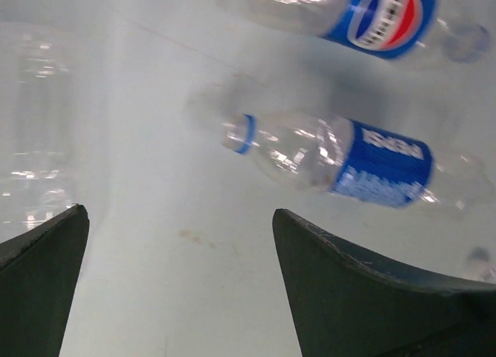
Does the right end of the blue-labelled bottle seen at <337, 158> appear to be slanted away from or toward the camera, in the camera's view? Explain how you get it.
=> Ends: right <494, 197>; left <222, 129>
Axis, left to right (right, down, forward): x=0.93, y=0.22, z=0.30
Result: Away from the camera
